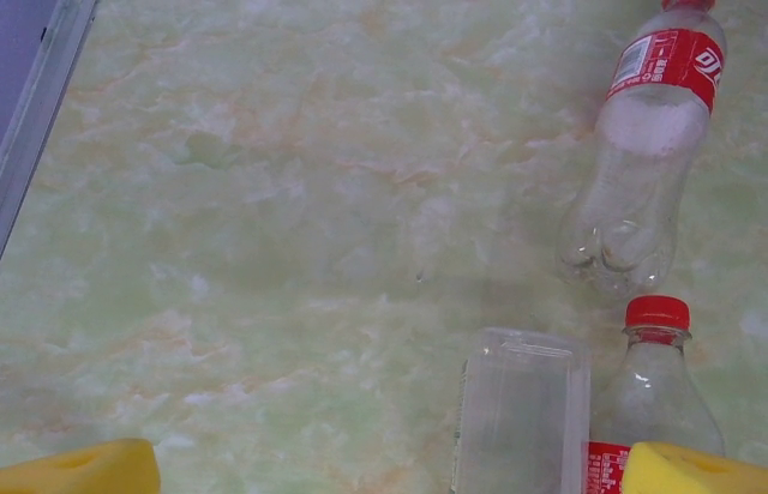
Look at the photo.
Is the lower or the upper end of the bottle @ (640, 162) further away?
Upper.
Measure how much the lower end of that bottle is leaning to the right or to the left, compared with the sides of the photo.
18° left.
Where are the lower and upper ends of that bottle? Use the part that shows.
(599, 294) and (692, 0)
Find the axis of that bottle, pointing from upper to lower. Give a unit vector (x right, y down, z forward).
x=-0.39, y=0.87, z=-0.30
